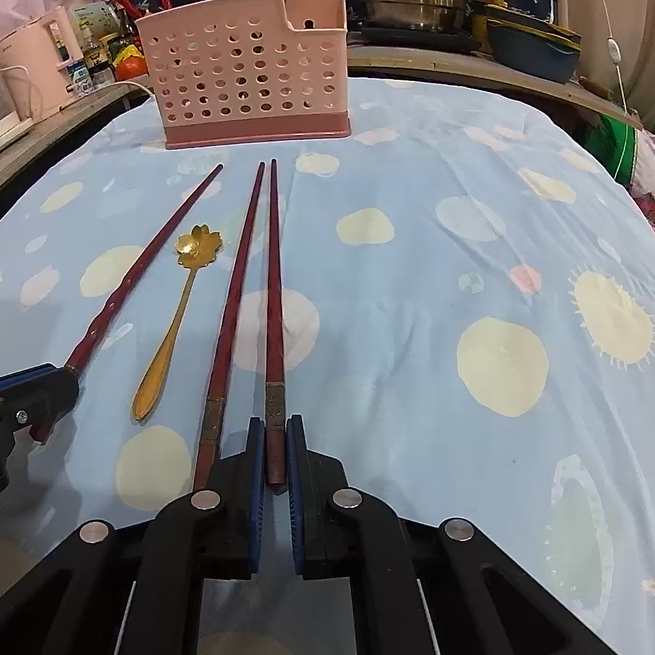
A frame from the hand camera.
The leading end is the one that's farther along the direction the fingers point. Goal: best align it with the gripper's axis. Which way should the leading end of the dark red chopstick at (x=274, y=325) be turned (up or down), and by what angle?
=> turn it 36° down
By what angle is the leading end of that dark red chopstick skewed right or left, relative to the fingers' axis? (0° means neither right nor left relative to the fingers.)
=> 1° left
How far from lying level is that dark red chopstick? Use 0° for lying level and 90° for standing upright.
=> 2°
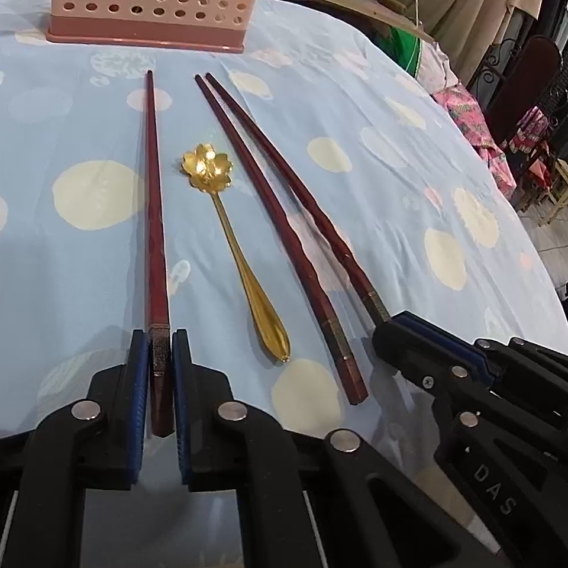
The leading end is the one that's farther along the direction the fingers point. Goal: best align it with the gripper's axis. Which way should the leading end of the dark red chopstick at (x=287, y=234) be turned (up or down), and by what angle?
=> turn it 42° down
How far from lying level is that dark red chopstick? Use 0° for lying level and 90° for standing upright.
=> 0°
